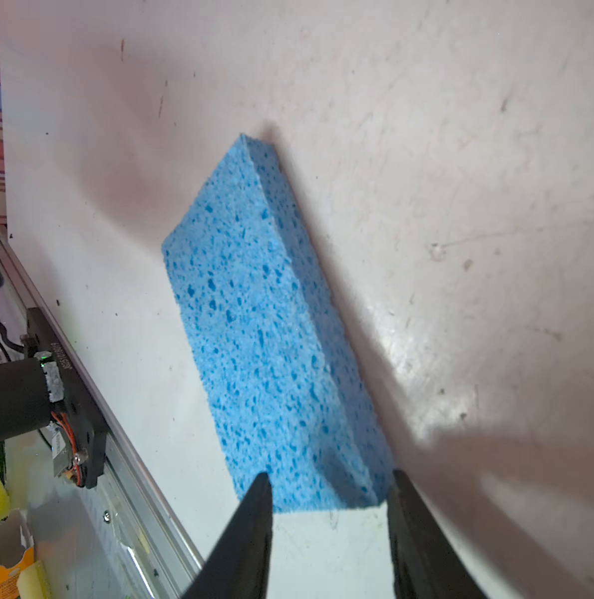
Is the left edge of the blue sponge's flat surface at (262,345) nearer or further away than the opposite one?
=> further away
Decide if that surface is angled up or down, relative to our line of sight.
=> down
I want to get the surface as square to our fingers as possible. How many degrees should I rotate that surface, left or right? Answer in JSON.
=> {"turn": "right", "degrees": 41}
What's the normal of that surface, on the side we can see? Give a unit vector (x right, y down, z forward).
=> [-0.69, 0.10, -0.71]
